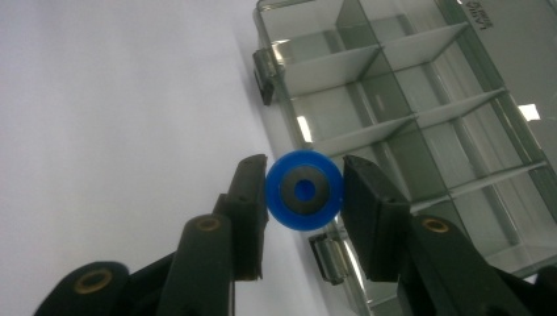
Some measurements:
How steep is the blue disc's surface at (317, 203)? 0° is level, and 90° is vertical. 17 deg.
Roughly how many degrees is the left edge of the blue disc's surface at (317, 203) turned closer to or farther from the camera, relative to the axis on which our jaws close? 3 deg farther.
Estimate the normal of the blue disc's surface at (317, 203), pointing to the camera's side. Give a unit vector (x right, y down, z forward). (-0.04, 0.02, -1.00)
